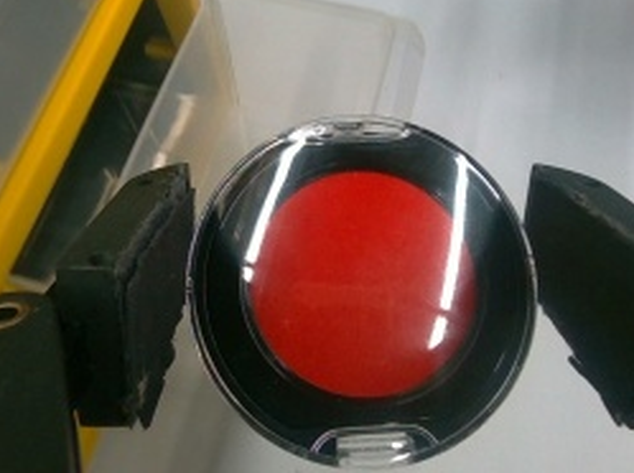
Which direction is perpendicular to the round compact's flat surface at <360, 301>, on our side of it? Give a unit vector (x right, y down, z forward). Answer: [0.02, -0.21, -0.98]
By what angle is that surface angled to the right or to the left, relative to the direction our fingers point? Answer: To the right by 1°
